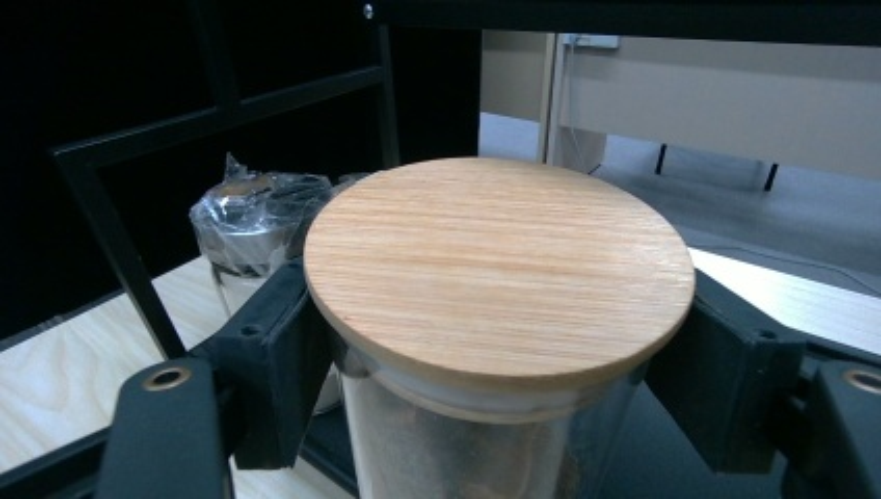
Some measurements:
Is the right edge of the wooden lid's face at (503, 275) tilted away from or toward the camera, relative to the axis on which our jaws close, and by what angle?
0°
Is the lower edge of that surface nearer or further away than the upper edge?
nearer
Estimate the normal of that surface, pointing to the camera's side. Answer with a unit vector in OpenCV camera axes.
x=0.01, y=-0.83, z=-0.56
